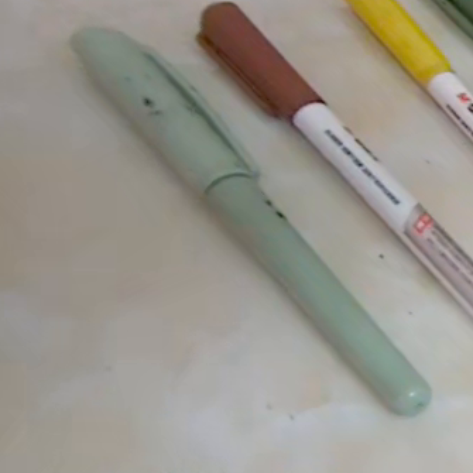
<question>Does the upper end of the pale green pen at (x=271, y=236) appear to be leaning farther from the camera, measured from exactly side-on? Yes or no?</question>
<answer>Yes.</answer>
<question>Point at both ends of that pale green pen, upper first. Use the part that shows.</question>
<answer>(x=93, y=24) and (x=419, y=412)</answer>
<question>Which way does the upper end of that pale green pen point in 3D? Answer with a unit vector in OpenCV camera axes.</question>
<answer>[-0.46, -0.71, 0.53]</answer>
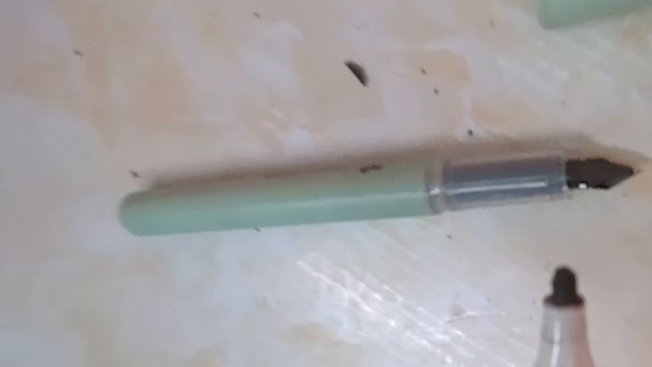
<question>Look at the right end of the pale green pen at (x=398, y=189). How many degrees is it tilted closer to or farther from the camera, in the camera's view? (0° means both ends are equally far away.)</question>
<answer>28 deg closer.</answer>
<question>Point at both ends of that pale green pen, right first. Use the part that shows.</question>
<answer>(x=634, y=167) and (x=119, y=215)</answer>
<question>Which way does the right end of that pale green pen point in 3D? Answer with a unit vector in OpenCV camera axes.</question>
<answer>[0.86, -0.10, -0.51]</answer>
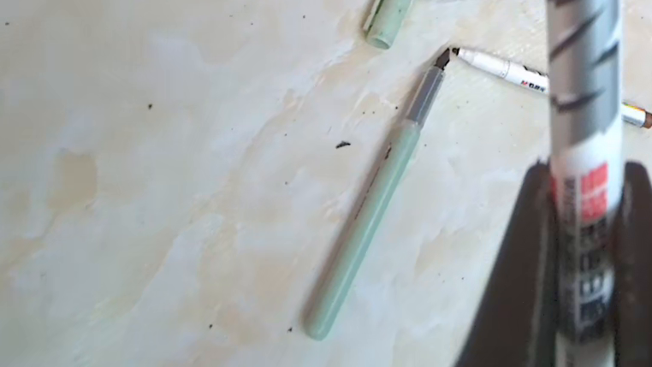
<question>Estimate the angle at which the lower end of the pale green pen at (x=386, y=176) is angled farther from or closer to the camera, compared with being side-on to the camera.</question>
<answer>9 deg closer.</answer>
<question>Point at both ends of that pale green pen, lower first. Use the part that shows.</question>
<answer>(x=310, y=336) and (x=447, y=48)</answer>
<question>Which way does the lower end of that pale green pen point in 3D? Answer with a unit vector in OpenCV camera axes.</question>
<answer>[-0.46, 0.88, -0.11]</answer>
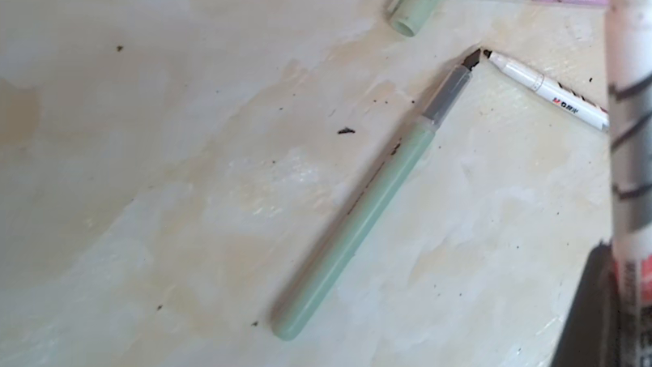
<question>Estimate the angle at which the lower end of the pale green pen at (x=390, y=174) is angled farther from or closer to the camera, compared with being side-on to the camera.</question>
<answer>7 deg closer.</answer>
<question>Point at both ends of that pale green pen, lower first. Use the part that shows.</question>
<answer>(x=277, y=336) and (x=477, y=48)</answer>
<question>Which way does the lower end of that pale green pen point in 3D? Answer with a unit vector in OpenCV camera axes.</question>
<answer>[-0.58, 0.81, -0.07]</answer>
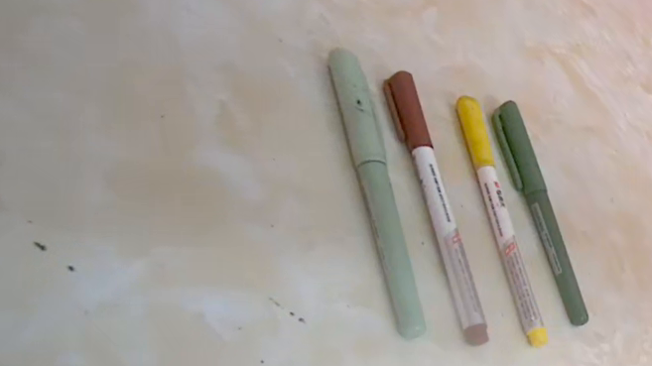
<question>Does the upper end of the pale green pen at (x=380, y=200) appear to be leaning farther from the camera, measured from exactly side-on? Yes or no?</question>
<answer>Yes.</answer>
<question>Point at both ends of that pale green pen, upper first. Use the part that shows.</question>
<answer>(x=341, y=48) and (x=415, y=337)</answer>
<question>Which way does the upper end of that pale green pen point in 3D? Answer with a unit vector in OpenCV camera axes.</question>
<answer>[-0.14, -0.87, 0.47]</answer>
